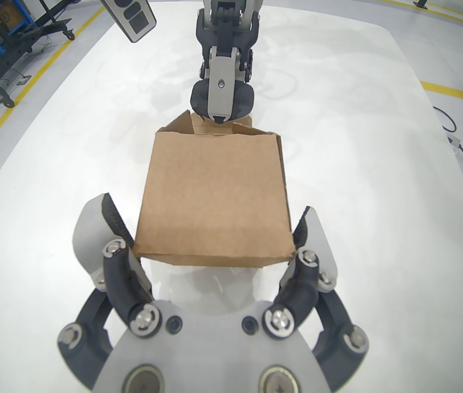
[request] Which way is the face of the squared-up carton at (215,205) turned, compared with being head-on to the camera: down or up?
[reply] Up.
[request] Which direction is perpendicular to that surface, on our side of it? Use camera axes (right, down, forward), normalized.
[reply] (0.07, -0.39, -0.92)
